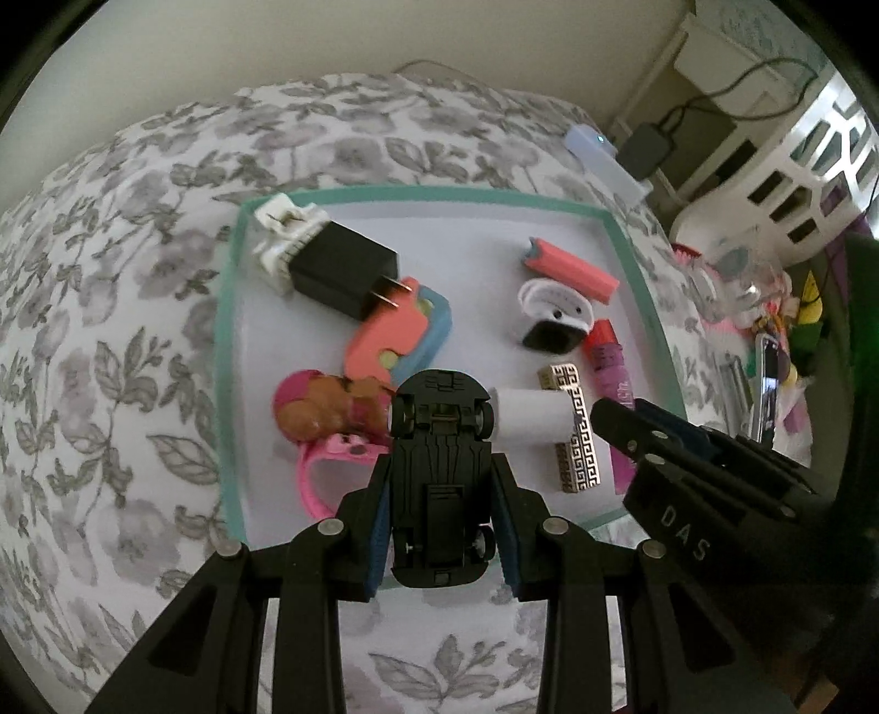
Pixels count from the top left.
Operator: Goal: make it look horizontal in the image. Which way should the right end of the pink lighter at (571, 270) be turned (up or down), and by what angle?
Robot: turn it up by 28°
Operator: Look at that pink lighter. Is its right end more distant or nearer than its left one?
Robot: more distant
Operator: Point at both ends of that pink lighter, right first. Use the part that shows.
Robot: (614, 294) and (526, 248)
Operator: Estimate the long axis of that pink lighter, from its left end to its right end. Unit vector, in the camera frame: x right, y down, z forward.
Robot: x=0.93, y=0.35, z=0.11
